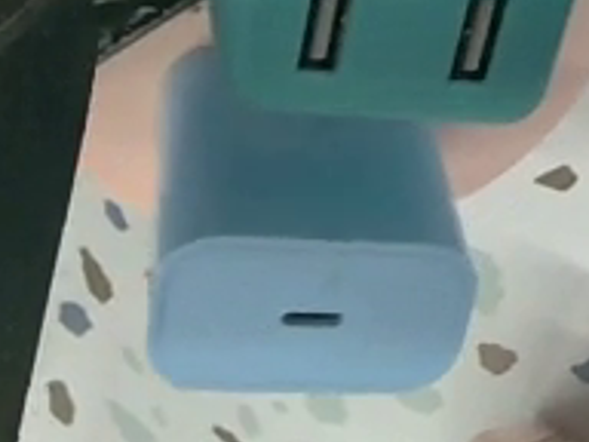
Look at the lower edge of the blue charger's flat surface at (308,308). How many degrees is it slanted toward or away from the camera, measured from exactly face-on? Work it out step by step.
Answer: Normal (right, down, forward): [0.08, 0.64, -0.76]
Result: 44° away.
